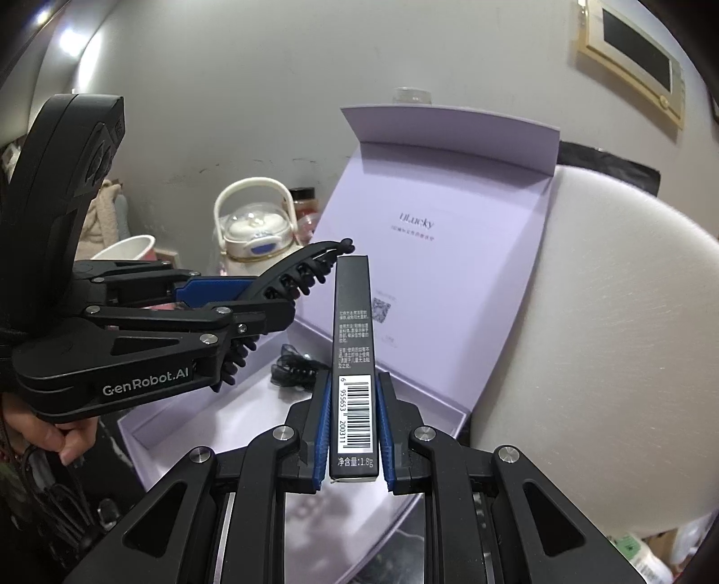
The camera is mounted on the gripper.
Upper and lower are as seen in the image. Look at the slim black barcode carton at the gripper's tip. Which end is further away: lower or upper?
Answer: upper
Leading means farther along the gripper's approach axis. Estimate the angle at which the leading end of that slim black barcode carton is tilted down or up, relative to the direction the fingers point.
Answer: up by 36 degrees
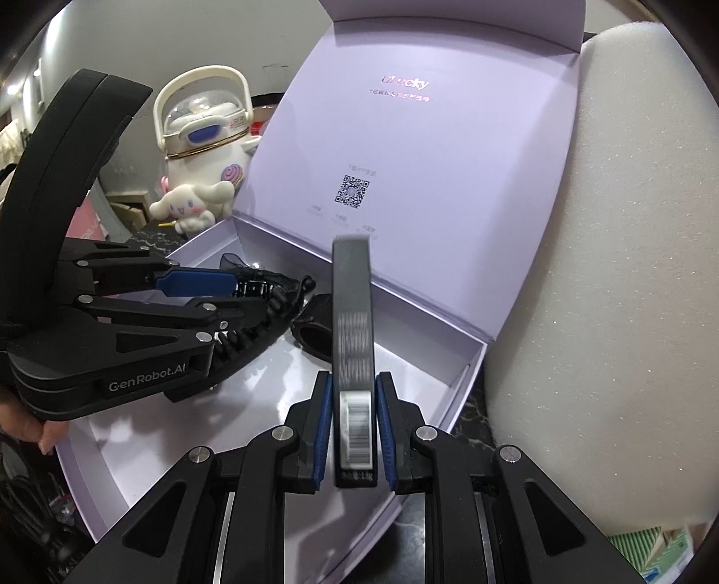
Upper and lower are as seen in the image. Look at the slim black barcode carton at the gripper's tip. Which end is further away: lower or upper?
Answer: upper
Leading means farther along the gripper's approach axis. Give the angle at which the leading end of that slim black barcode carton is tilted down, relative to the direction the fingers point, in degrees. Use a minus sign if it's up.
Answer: -43
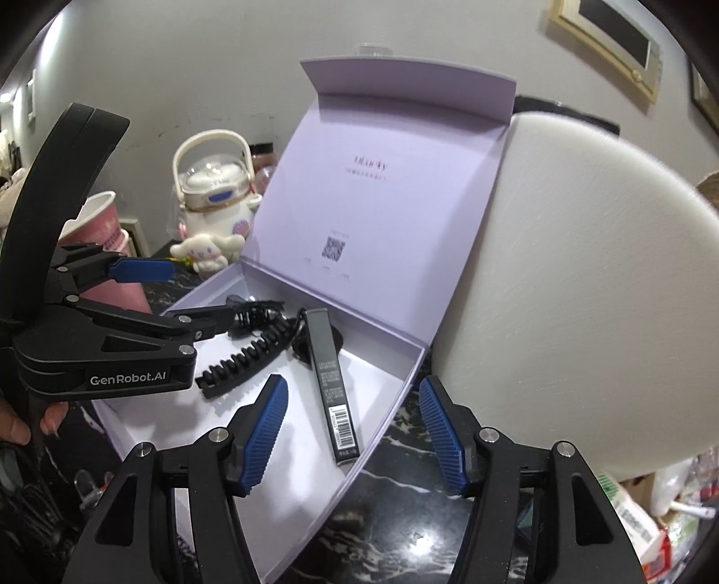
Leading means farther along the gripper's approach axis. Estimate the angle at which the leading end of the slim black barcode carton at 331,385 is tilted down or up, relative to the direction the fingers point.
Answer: up by 54 degrees
